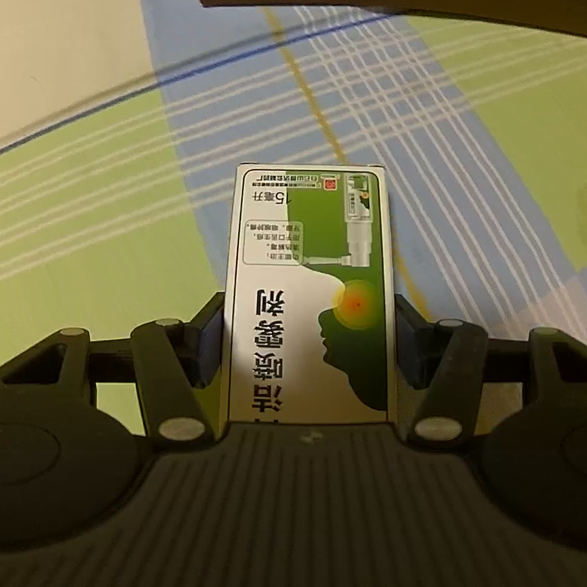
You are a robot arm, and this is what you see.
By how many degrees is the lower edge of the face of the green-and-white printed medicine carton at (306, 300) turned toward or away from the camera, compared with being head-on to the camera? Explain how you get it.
Normal (right, down, forward): x=-0.02, y=-0.23, z=-0.97
Result: 13 deg toward
